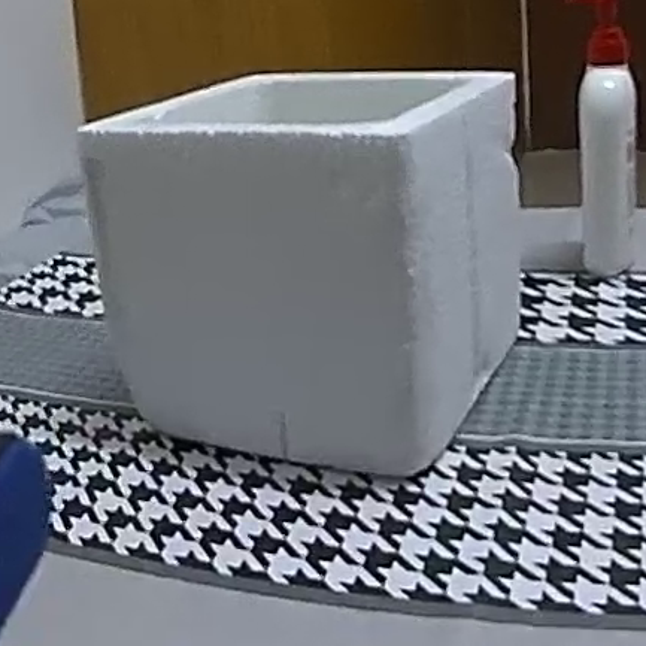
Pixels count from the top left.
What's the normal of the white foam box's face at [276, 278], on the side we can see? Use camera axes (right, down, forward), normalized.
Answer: x=-0.37, y=0.38, z=-0.85
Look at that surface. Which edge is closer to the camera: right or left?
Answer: the right edge
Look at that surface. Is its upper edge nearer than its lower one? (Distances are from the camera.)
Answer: yes
